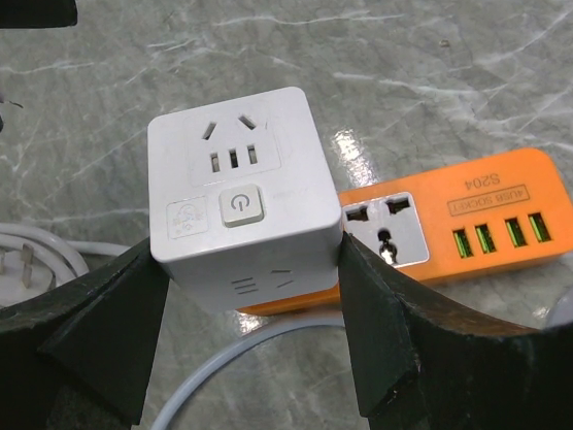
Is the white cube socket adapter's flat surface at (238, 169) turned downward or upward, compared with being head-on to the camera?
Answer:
up
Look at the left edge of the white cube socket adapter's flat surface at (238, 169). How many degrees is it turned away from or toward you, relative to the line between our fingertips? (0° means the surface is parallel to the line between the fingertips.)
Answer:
7 degrees away
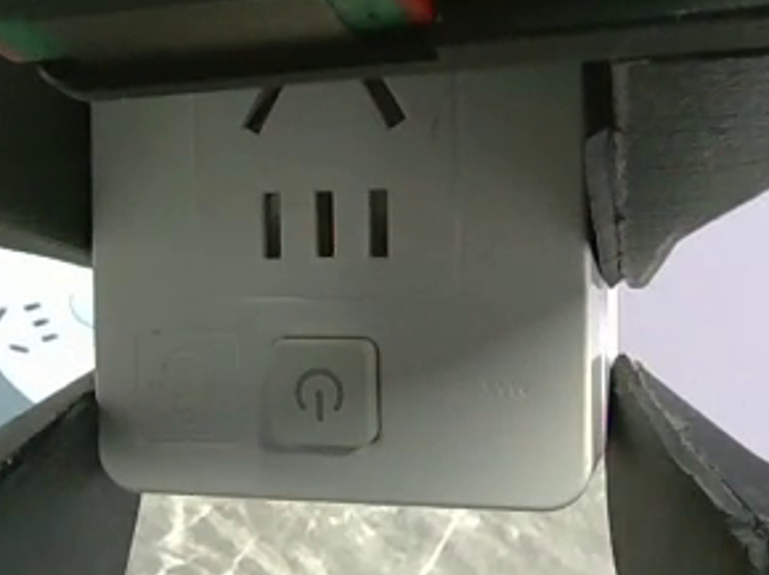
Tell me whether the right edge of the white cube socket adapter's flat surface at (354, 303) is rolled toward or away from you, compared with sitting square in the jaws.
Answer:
toward
